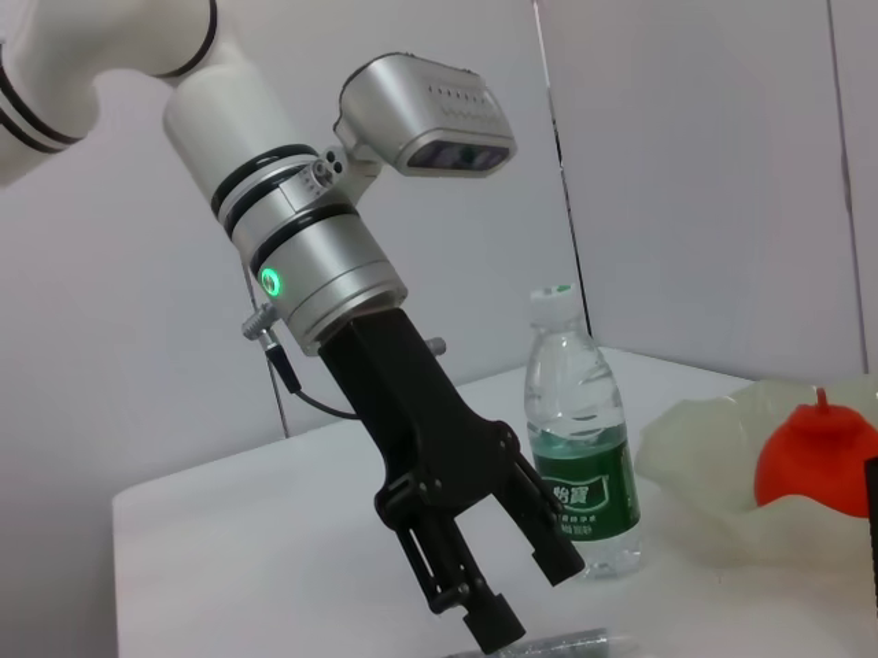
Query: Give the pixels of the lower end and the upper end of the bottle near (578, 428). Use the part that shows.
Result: (613, 576) and (544, 289)
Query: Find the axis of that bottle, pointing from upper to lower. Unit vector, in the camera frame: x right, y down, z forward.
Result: [0.24, 0.97, 0.05]
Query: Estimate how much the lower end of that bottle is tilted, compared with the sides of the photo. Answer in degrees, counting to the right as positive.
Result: 14
